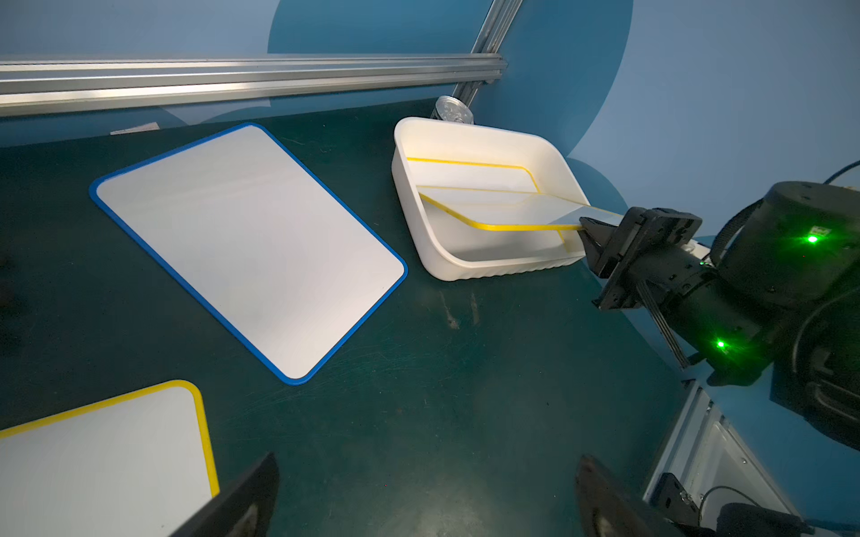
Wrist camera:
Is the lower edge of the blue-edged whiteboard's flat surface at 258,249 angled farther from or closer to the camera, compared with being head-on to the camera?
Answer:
closer
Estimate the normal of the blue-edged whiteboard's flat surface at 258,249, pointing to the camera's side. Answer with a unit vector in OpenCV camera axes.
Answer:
[0.38, -0.46, -0.80]
